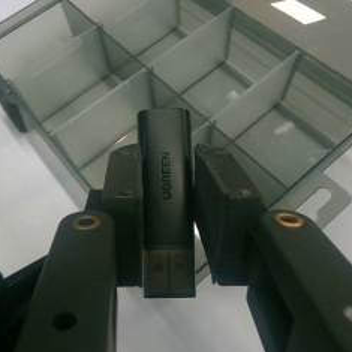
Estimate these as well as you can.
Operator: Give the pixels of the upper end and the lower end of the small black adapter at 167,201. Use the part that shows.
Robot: 164,109 and 170,297
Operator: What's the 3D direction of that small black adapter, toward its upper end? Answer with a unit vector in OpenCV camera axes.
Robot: (-0.04, -0.94, 0.33)
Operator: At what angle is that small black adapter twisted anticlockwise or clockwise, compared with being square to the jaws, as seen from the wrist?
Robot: 1° anticlockwise.
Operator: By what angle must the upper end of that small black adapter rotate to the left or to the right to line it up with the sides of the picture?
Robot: Turn it 2° right.
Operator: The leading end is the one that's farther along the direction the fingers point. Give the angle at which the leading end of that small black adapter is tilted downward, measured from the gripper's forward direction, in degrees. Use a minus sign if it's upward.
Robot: -53
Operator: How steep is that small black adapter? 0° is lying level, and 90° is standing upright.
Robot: 5°.
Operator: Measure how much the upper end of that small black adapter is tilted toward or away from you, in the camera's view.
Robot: 16° away.
